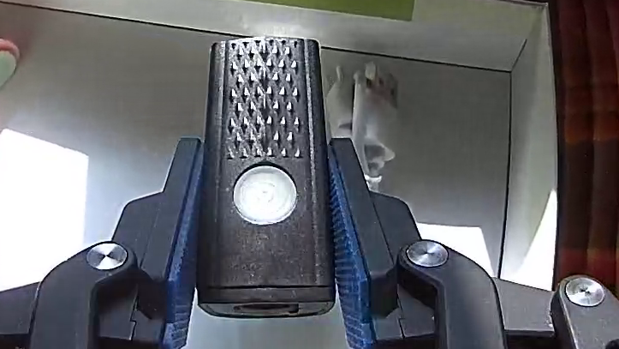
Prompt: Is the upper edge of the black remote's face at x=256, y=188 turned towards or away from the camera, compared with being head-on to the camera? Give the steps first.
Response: Normal (right, down, forward): x=-0.01, y=-0.31, z=-0.95
Result: Away from the camera.

